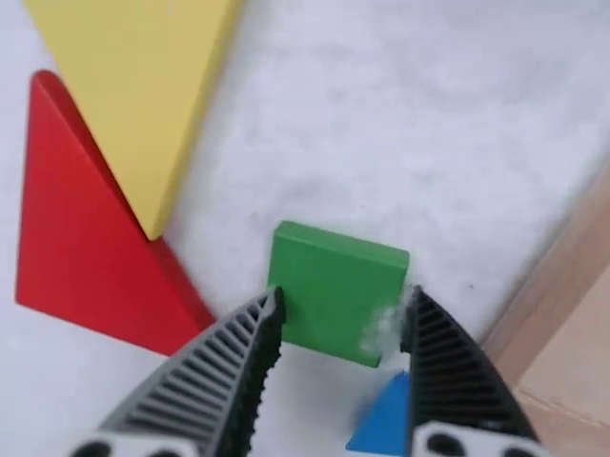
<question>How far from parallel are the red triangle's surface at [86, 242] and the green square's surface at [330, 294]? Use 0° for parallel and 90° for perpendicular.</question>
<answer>4 degrees</answer>
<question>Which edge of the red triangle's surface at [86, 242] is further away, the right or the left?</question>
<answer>left</answer>
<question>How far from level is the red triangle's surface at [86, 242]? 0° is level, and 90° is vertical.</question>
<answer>3 degrees</answer>
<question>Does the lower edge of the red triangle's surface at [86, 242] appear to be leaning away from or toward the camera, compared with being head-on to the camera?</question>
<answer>away</answer>
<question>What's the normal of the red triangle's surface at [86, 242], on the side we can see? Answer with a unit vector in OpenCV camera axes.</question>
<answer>[-0.12, 0.38, -0.92]</answer>
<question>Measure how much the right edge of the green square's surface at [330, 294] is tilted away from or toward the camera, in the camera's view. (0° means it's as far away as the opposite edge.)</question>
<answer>toward by 8 degrees</answer>
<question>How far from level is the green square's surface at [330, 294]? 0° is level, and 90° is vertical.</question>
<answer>6 degrees</answer>
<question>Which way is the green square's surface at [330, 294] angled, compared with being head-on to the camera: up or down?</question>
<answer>down</answer>
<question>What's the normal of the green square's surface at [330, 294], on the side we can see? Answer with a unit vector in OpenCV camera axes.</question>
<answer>[-0.17, 0.41, -0.90]</answer>
